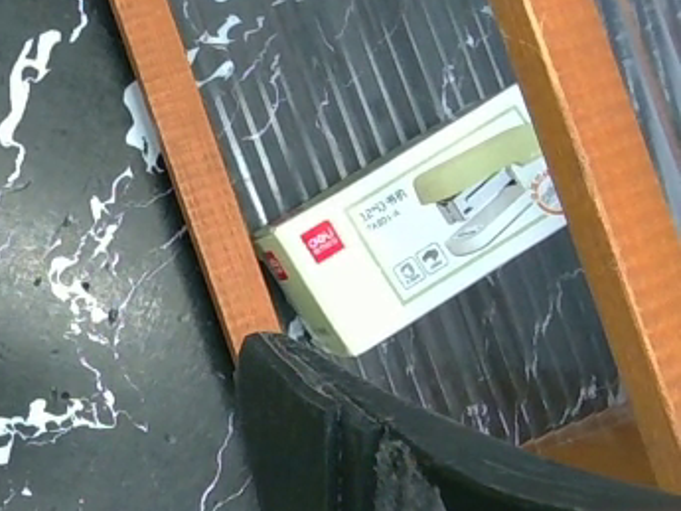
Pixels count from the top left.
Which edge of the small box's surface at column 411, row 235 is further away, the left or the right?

Right.

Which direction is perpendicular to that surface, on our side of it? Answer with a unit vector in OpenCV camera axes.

(0.34, -0.08, -0.94)

